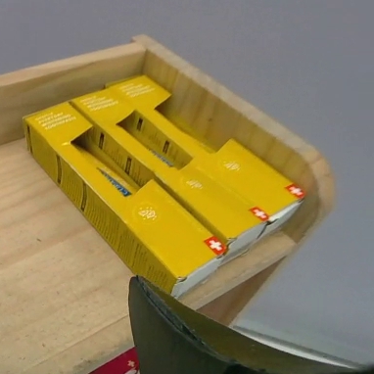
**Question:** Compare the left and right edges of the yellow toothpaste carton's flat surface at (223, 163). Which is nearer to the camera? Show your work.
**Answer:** Normal (right, down, forward): x=0.24, y=-0.72, z=-0.66
Result: the left edge

